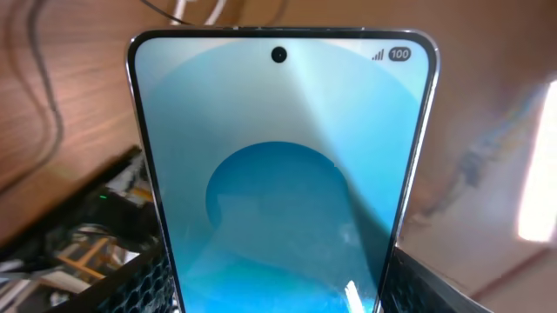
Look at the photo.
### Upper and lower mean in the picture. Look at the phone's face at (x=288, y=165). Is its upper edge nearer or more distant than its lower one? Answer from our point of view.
nearer

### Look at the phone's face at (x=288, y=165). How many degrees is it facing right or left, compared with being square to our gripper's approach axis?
0°

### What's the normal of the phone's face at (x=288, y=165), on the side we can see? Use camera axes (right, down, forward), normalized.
x=-0.01, y=0.39, z=-0.92

